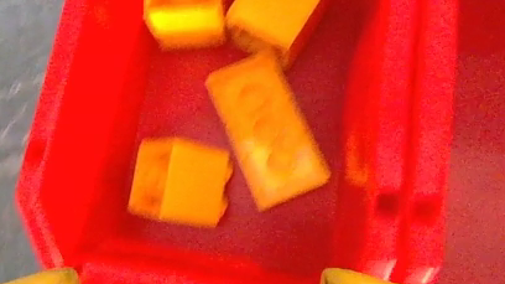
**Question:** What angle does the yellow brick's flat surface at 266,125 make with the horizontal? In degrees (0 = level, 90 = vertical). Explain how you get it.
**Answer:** Normal (right, down, forward): (-0.08, -0.15, -0.98)
Up: (-0.07, -0.18, -0.98)
Result: 2°

